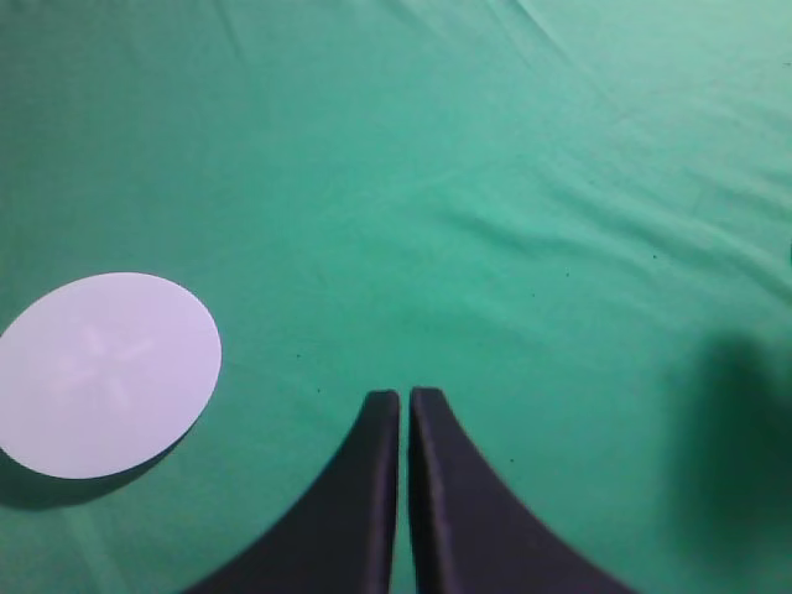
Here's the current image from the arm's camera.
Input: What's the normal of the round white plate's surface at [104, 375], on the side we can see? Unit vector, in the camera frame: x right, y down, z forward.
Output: (0.05, -0.51, -0.86)
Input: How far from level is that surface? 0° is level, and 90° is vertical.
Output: 5°.
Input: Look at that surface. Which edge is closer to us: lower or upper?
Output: Lower.
